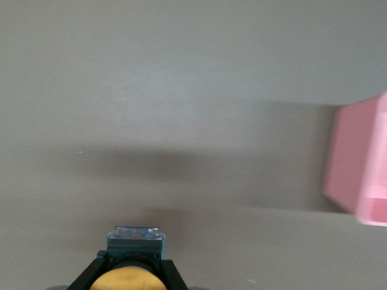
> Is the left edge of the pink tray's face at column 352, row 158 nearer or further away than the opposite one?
further away
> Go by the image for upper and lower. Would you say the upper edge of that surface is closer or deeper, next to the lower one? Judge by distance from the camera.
deeper
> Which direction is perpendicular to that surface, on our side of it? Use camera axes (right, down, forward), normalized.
x=-1.00, y=-0.08, z=0.01
